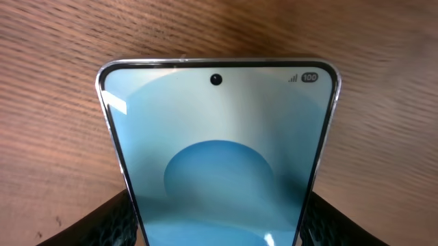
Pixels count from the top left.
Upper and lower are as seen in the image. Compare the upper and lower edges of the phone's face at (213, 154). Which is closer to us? Upper
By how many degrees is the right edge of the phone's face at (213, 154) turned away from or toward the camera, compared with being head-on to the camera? Toward by 2°
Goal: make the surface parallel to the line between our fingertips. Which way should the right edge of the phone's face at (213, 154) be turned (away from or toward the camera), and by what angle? 0°
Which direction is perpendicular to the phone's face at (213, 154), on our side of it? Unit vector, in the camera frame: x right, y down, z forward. [-0.01, 0.43, -0.90]
